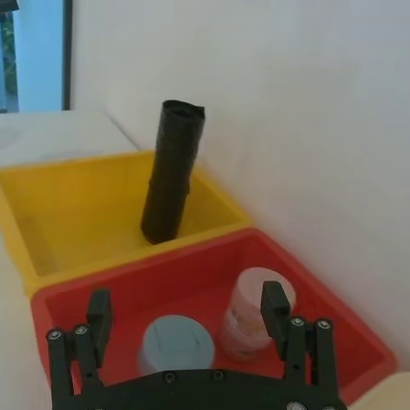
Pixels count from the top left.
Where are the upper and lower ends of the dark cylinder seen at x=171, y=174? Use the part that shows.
x=186, y=102 and x=157, y=244

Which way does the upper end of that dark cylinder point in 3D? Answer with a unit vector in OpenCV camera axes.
(0.23, -0.80, -0.55)

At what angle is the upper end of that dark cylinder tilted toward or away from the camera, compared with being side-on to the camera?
32 degrees toward the camera

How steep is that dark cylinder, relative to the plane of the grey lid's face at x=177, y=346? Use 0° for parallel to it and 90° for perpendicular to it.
85 degrees

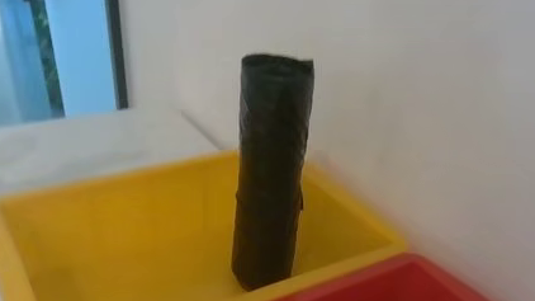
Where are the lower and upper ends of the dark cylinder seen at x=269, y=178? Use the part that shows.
x=259, y=290 and x=280, y=56

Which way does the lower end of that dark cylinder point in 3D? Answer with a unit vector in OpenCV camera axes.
(-0.08, 0.91, 0.42)

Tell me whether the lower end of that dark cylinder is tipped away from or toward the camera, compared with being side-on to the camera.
away from the camera

